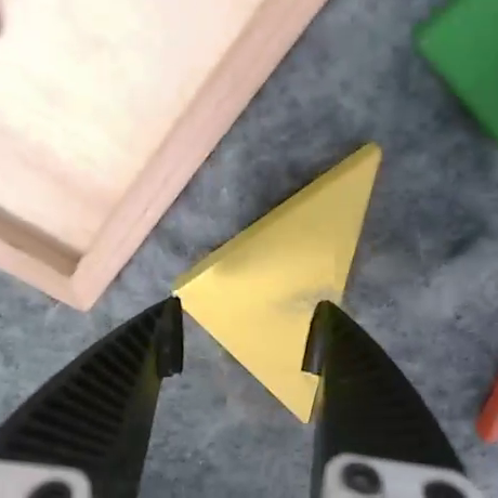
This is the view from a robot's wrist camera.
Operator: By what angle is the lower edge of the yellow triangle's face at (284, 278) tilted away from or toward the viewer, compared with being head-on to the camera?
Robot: 37° away.
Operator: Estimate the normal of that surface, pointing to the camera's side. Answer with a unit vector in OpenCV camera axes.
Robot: x=0.03, y=0.55, z=-0.84
